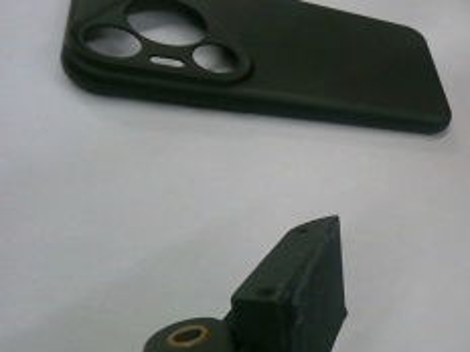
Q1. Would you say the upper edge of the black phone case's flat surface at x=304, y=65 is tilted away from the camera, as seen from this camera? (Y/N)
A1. Y

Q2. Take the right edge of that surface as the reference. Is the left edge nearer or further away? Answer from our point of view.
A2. Nearer.

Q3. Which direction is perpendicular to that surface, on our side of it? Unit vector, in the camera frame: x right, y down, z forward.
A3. [0.09, -0.59, -0.80]

